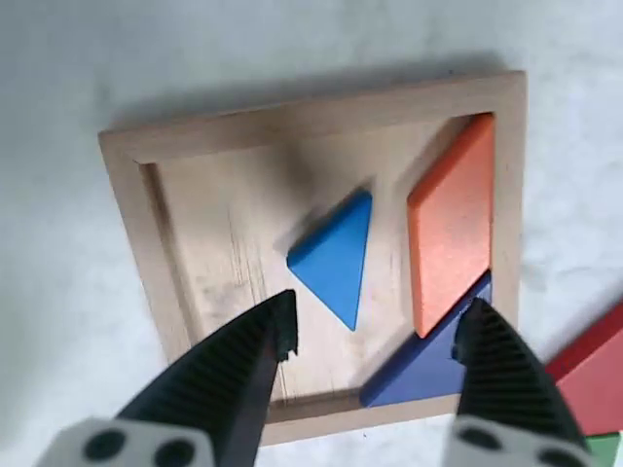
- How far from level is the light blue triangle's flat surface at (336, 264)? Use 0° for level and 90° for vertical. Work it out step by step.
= Normal (right, down, forward): (0.15, 0.40, -0.91)
Up: (0.09, 0.39, -0.92)
Result: 4 degrees
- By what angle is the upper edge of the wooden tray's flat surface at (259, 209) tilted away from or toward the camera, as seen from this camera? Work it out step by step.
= Normal (right, down, forward): (0.08, 0.41, -0.91)
Result: 21 degrees toward the camera
